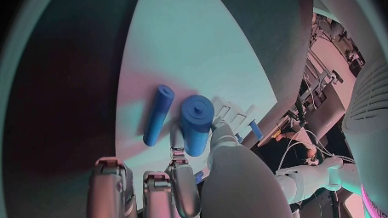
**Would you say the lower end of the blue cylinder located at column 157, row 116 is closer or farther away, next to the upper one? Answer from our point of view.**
Farther away.

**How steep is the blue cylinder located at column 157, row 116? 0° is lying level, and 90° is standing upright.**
1 degree.

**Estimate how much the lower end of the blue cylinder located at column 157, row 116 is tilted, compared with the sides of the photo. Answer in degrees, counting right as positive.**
-19

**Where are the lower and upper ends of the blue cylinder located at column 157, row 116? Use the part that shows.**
column 148, row 145 and column 168, row 87

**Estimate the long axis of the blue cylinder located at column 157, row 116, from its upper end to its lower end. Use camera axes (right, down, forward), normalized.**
(-0.51, 0.75, 0.42)

